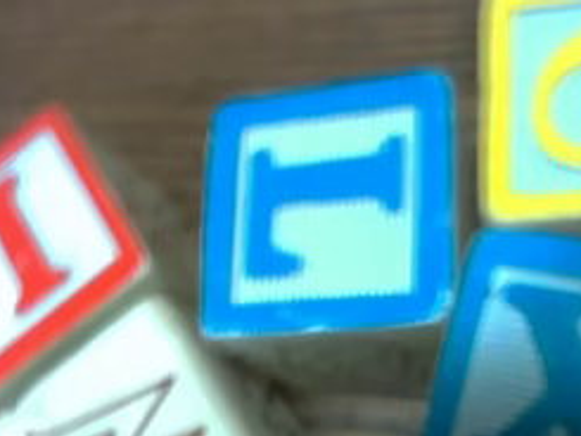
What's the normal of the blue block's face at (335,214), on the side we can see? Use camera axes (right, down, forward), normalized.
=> x=-0.36, y=-0.39, z=-0.84
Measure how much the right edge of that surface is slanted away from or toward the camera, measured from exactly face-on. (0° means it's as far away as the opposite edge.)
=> toward by 20 degrees
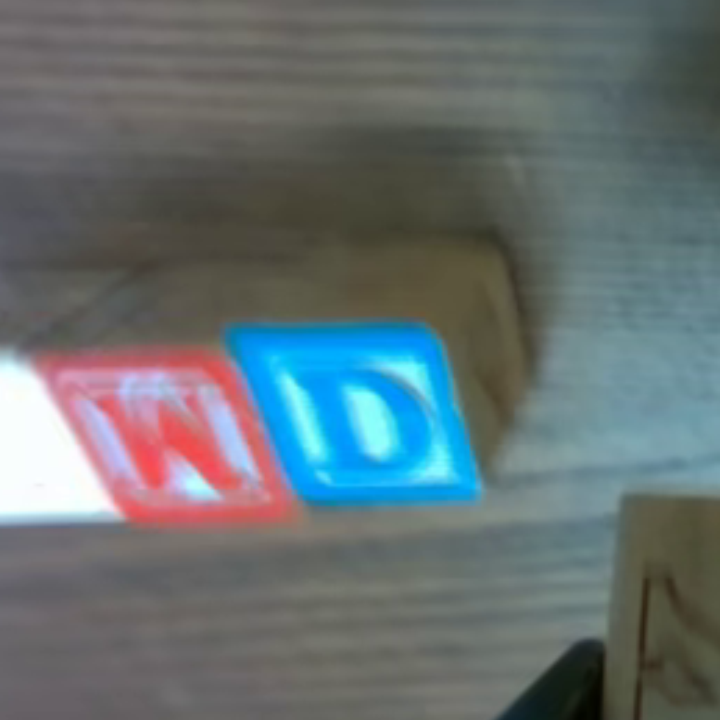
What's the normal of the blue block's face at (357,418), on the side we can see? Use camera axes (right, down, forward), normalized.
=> x=-0.39, y=0.47, z=-0.79
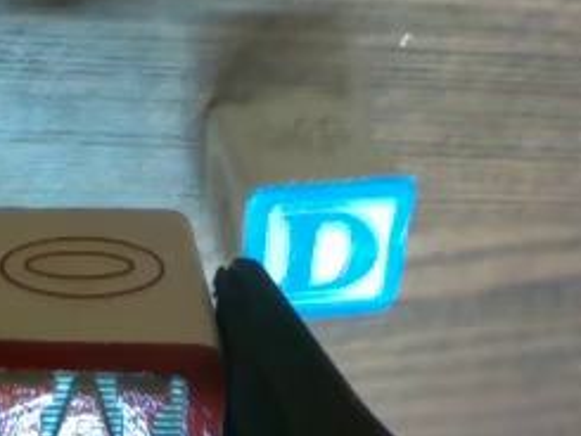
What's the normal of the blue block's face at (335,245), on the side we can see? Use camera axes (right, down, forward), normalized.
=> x=0.28, y=0.58, z=-0.76
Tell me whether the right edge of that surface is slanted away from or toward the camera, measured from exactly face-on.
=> away
